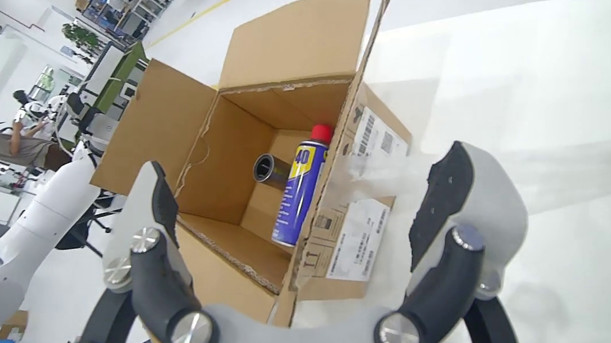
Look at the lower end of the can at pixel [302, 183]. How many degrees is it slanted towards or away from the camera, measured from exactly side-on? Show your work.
Ends: lower [281, 244]; upper [322, 124]
Axis, upper to lower (right, down, forward): [-0.32, 0.93, -0.18]
Result: towards by 8 degrees

